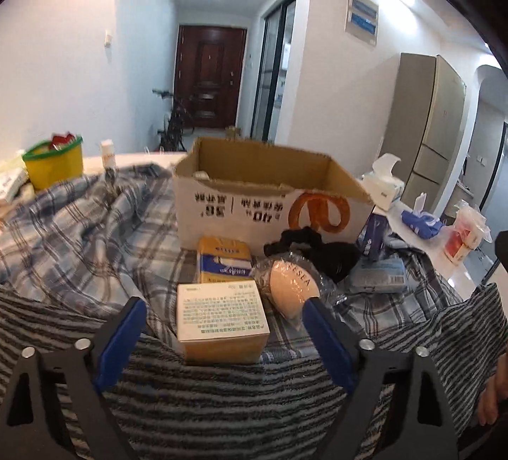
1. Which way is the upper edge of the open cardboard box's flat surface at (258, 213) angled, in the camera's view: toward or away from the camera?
Toward.
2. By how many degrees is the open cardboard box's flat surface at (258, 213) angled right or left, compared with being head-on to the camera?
Right by 2°.
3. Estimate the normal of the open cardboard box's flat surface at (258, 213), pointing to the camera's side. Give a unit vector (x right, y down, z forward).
x=0.02, y=0.60, z=-0.80
